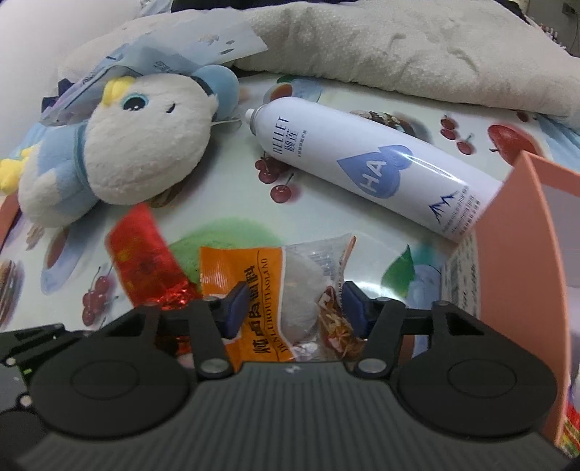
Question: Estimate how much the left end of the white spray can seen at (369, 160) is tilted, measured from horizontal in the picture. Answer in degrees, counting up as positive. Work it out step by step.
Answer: Ends: left (246, 113); right (486, 220)
Result: 24

